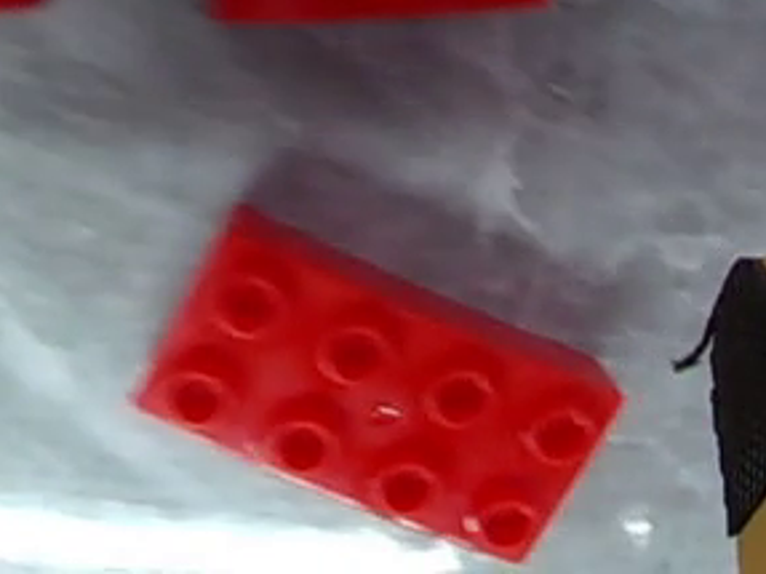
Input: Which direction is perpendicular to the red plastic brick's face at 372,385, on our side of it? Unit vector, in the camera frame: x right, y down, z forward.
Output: [0.04, 0.23, -0.97]
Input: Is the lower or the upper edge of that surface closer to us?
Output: the upper edge
